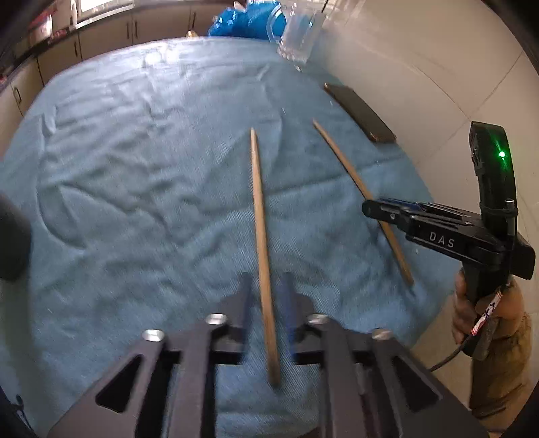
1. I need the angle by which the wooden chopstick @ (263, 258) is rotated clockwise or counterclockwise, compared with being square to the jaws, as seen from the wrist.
7° counterclockwise
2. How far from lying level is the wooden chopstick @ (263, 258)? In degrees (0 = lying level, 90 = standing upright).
1°
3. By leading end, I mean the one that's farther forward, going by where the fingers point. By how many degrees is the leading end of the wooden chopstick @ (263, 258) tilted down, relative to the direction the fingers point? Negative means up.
-50
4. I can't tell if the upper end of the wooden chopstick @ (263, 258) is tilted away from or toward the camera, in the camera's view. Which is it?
Away from the camera
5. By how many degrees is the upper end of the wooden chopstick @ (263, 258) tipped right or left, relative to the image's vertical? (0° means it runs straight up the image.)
5° left
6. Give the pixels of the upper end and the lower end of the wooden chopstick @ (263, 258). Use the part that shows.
(253, 128) and (275, 387)
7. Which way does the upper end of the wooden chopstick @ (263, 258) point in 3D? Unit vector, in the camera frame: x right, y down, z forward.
x=-0.09, y=-0.89, z=0.45
